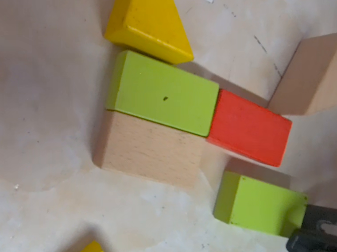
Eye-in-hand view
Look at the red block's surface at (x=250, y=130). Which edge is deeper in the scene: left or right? the right edge
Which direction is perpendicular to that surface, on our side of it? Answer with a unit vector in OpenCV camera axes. x=0.52, y=0.08, z=-0.85
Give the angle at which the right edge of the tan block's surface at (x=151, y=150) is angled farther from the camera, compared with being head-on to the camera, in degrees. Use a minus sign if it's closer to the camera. 29
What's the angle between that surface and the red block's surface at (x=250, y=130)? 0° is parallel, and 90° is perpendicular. 1°
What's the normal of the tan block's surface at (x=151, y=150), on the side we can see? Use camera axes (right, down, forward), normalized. x=0.53, y=0.07, z=-0.85
